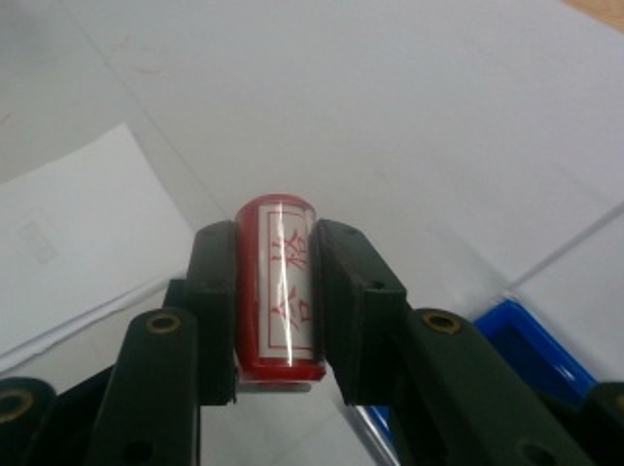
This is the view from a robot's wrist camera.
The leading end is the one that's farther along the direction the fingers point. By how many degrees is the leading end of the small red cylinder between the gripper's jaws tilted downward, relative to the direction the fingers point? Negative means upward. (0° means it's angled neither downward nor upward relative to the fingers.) -49
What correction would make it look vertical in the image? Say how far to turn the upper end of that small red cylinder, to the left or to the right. 0°.
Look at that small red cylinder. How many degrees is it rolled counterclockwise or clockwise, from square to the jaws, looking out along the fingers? 2° clockwise.
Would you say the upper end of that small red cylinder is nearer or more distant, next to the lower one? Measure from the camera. More distant.
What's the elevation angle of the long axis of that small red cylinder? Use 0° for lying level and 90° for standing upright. 6°.
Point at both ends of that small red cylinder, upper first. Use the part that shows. (273, 195) and (274, 383)
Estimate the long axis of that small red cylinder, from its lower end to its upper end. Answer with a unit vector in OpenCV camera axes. x=-0.04, y=-0.92, z=0.40
